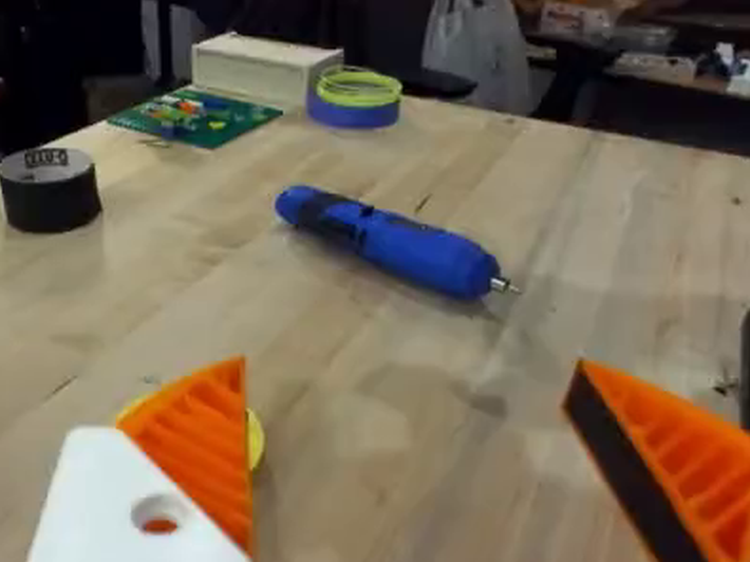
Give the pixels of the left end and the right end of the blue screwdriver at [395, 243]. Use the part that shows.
[278, 195] and [517, 294]

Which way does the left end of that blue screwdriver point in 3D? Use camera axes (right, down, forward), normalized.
x=-0.80, y=-0.38, z=0.46

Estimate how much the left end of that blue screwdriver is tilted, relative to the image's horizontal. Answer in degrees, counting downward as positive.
-22

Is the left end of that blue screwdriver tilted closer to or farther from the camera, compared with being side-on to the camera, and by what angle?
28 degrees farther from the camera

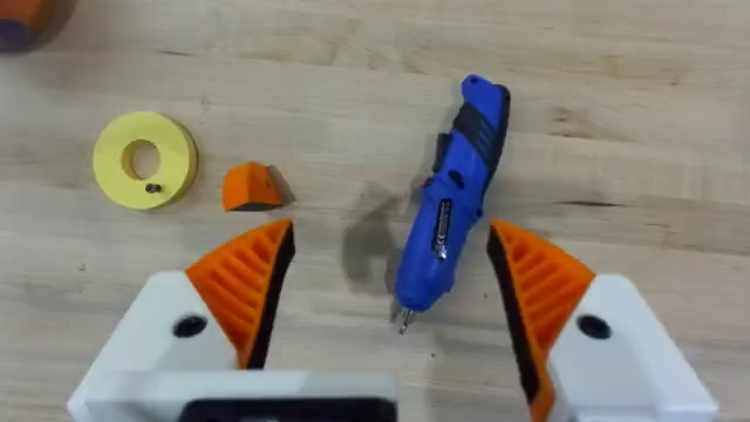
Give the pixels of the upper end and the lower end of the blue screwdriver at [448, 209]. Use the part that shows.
[496, 81] and [401, 333]

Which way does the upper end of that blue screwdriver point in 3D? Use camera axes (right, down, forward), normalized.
x=0.36, y=-0.93, z=0.03

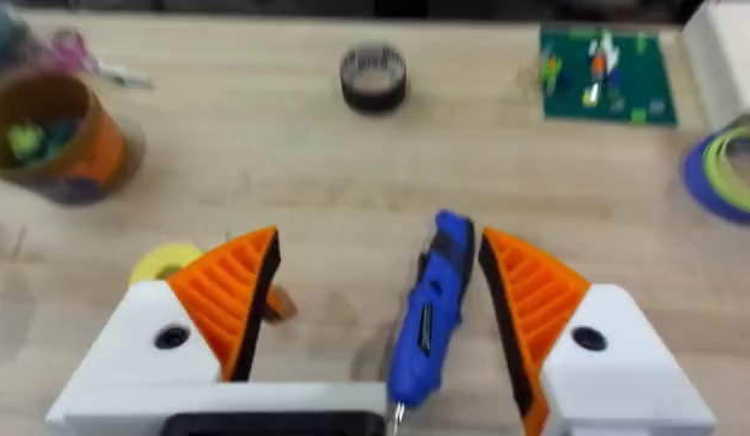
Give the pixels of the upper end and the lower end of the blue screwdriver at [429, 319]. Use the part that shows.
[462, 215] and [394, 433]

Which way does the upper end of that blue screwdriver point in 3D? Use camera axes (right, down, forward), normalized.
x=0.35, y=-0.85, z=0.40

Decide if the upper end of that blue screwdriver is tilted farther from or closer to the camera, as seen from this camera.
farther from the camera

